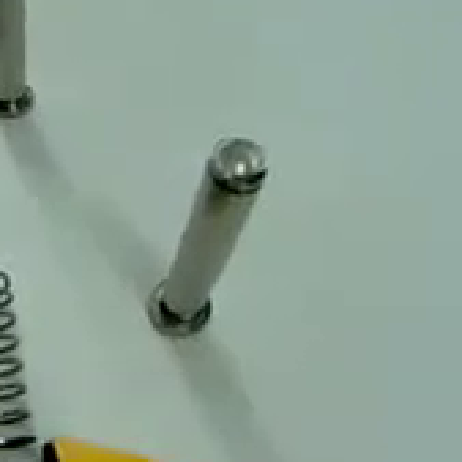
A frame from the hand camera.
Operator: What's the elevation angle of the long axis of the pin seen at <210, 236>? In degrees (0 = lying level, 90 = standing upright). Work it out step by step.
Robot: Ends: upper <248, 138>; lower <167, 331>
Axis, lower to upper (right, down, forward): (0.27, -0.58, -0.77)
Up: (0.26, -0.58, -0.77)
Result: 90 deg
